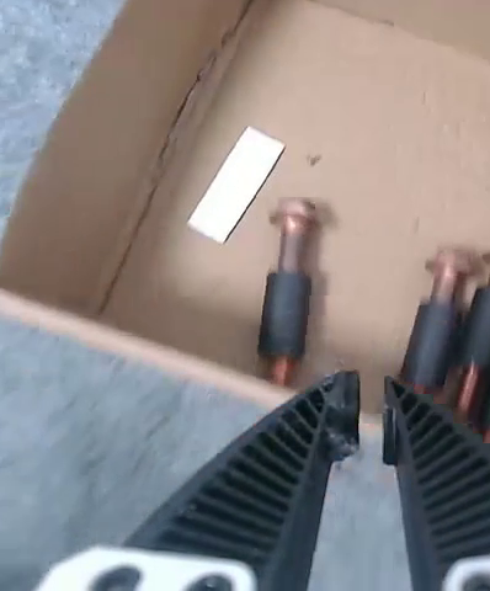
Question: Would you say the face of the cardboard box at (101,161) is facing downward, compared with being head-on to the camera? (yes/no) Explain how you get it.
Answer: Normal (right, down, forward): (0.88, 0.37, -0.31)
Result: yes

